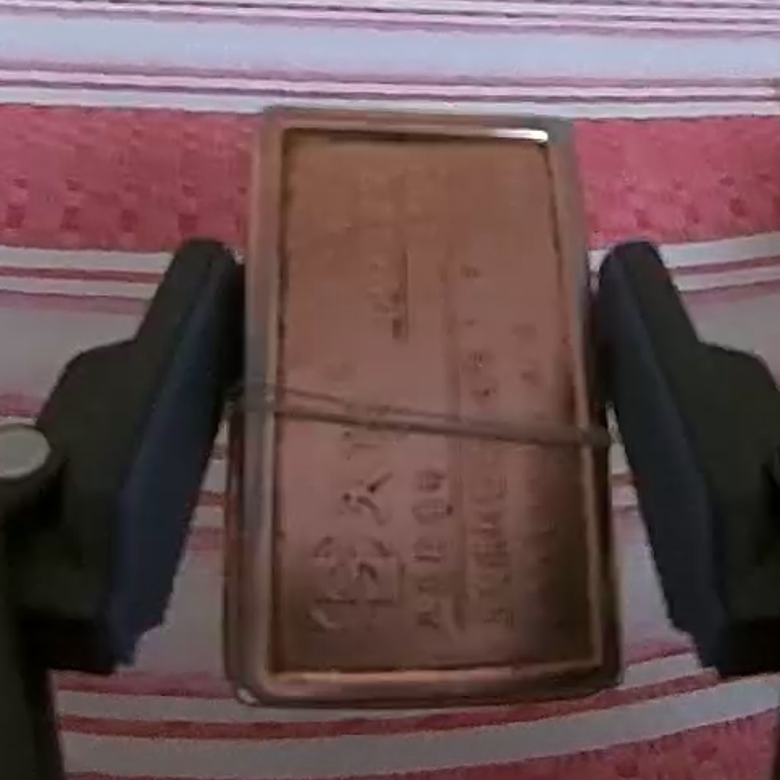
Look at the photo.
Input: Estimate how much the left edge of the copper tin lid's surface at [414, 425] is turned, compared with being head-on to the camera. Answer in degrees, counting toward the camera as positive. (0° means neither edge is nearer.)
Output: 4
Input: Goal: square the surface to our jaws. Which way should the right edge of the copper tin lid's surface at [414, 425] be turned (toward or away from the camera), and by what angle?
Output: Turn it toward the camera by 3 deg
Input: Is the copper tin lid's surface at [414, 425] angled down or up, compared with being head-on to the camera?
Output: Up
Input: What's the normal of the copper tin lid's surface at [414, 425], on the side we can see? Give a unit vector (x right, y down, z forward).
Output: x=0.05, y=-0.28, z=-0.96
